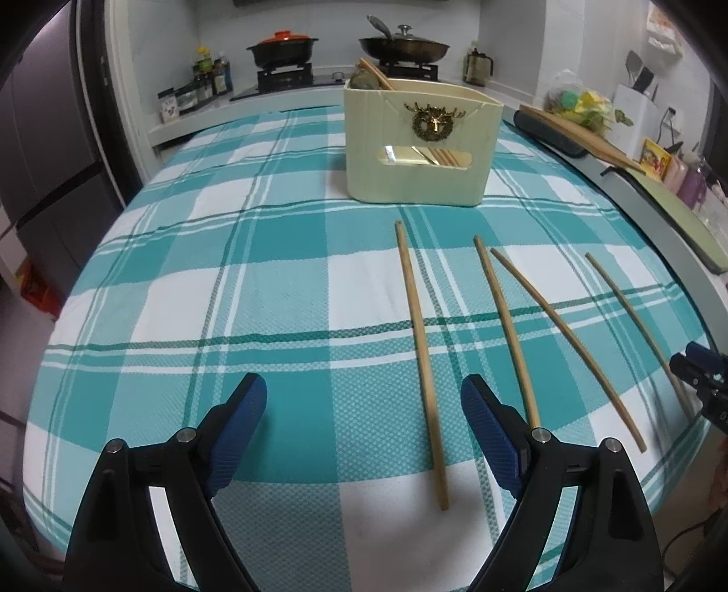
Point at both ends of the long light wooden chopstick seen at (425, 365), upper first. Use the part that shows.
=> (396, 220) and (443, 510)
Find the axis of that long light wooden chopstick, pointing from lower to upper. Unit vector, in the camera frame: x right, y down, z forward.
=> x=-0.04, y=-0.76, z=0.64
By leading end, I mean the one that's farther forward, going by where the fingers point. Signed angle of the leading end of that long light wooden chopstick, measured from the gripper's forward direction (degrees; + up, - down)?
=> 36
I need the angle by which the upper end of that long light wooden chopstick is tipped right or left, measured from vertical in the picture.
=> 9 deg left
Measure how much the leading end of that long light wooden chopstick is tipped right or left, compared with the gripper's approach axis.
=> 2 deg left
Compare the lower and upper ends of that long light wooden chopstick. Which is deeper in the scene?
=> upper
